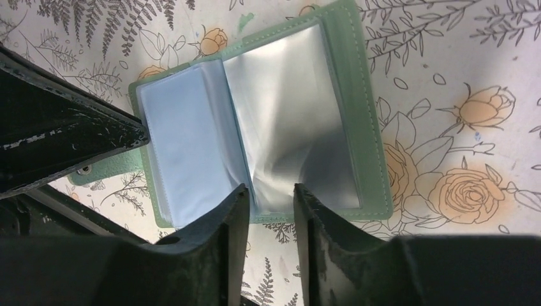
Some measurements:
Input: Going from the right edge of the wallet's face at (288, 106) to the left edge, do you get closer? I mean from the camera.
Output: No.
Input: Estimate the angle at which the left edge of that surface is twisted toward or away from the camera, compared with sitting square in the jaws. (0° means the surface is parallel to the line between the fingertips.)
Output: 17 deg away.
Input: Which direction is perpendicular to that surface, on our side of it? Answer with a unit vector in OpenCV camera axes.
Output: x=-0.30, y=0.13, z=-0.94
